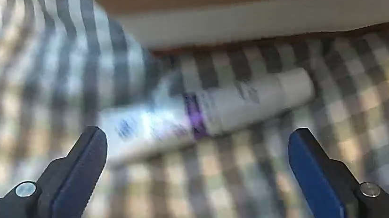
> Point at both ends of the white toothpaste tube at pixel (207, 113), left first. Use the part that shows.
(101, 140) and (311, 81)
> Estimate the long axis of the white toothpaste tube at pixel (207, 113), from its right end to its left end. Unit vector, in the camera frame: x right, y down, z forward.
[-0.96, 0.27, 0.03]
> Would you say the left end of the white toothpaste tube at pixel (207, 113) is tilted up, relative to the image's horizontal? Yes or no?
no
